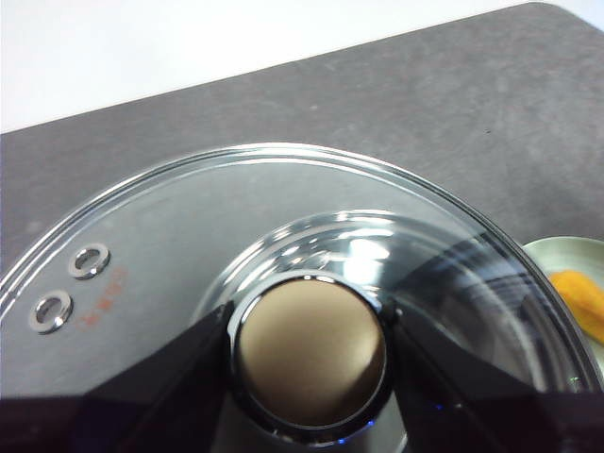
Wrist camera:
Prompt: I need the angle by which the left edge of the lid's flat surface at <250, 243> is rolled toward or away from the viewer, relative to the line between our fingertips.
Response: toward the viewer by 2°

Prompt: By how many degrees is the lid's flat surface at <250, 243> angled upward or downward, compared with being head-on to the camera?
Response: upward by 32°

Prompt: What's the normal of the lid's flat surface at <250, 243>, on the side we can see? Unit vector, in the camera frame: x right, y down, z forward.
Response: (0.02, -0.56, -0.83)

